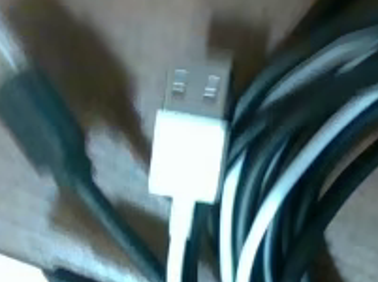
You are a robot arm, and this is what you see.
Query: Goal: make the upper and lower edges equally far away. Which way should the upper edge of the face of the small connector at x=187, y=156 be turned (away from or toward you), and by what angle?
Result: turn it 4° away from me
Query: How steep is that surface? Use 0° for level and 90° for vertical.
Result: 8°
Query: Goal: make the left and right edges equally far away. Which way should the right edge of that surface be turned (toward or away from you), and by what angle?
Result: turn it 14° away from me
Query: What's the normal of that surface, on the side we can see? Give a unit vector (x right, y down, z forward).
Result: x=-0.23, y=0.04, z=-0.97
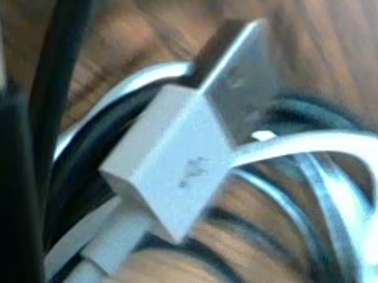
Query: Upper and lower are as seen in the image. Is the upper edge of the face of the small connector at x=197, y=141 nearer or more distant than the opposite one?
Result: nearer
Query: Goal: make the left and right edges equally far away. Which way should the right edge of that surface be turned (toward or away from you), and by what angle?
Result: turn it 51° toward me
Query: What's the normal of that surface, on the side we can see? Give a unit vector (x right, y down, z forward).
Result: x=0.77, y=0.14, z=-0.63
